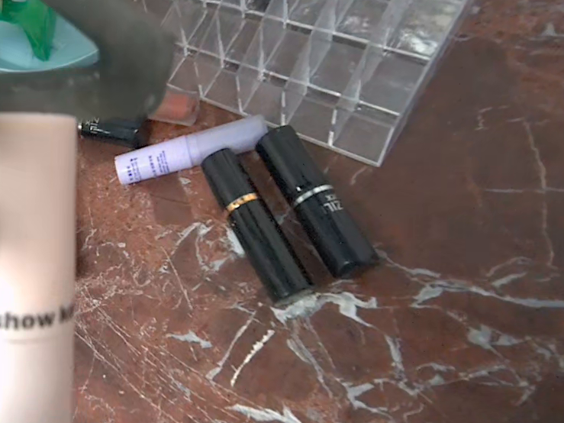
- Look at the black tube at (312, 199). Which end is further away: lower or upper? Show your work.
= Ends: upper (269, 131); lower (359, 271)
Axis, lower to upper (right, down, forward): (-0.47, -0.82, 0.34)
Result: the upper end
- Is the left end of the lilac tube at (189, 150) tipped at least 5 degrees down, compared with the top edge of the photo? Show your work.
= Ends: left (117, 173); right (267, 125)
Result: yes
